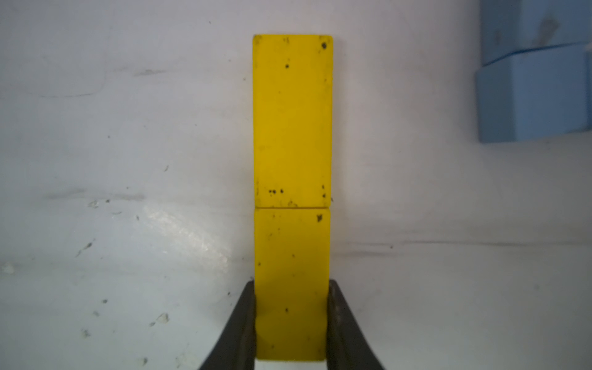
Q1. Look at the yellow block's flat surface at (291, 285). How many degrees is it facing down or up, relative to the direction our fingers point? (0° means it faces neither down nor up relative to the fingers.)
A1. 22° up.

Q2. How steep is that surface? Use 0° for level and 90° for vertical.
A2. 1°.

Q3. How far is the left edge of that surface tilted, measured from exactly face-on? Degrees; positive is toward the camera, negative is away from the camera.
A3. 2

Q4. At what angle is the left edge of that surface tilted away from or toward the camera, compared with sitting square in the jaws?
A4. 2° toward the camera.

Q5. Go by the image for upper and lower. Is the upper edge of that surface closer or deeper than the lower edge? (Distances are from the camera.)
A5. Closer.

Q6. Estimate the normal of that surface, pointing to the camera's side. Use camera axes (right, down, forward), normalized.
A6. x=0.06, y=0.11, z=-0.99

